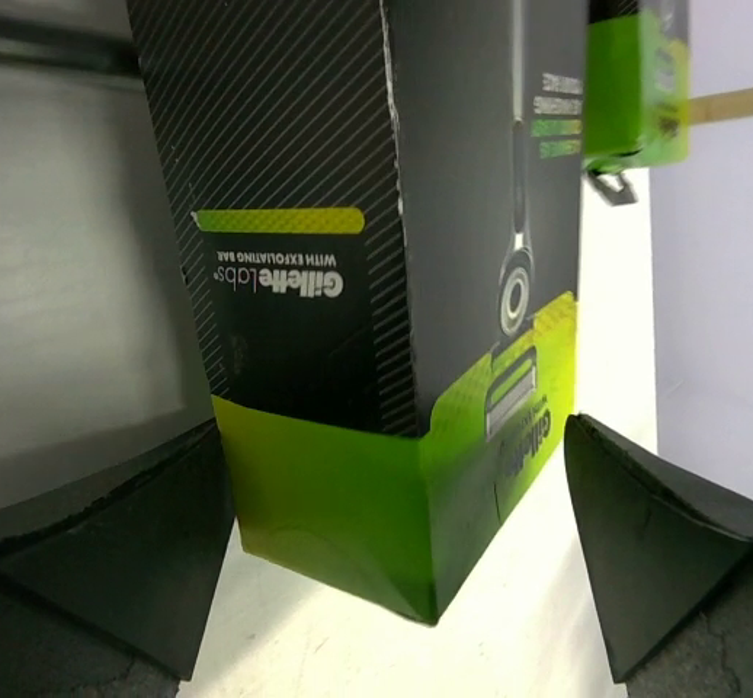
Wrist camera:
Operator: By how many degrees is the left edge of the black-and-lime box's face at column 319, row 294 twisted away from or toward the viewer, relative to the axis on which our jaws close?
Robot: 25° away from the viewer
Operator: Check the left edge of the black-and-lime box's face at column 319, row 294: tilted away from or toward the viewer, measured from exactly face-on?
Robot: Away from the viewer
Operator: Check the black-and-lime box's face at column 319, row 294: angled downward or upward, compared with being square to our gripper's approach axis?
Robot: Upward
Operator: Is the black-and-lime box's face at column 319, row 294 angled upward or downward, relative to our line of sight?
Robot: Downward
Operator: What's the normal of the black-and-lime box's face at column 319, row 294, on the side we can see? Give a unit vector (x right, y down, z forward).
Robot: [-0.51, 0.31, -0.80]
